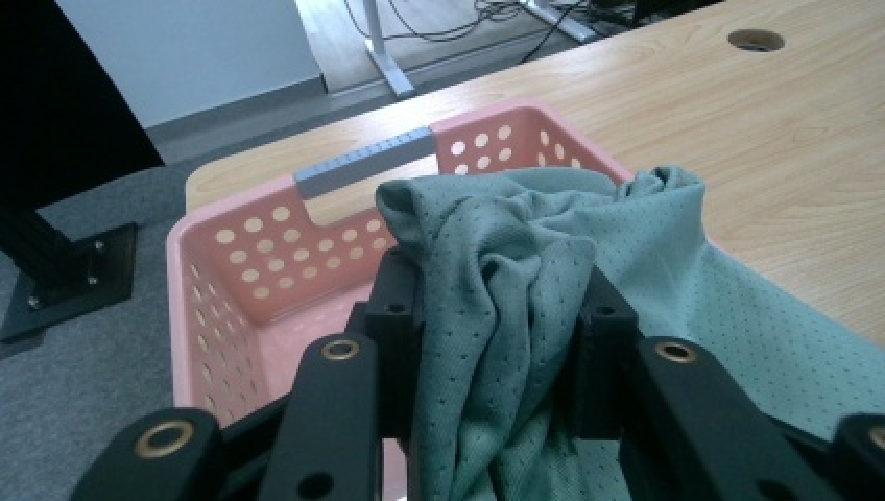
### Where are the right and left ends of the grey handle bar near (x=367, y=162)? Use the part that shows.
(x=434, y=137) and (x=298, y=187)

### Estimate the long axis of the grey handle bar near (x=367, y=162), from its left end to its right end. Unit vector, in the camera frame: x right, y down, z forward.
x=0.90, y=-0.38, z=0.20

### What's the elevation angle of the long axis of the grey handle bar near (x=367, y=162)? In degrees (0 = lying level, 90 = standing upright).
0°.

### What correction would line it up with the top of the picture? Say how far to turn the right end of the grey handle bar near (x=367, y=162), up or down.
Turn it down by 20°.

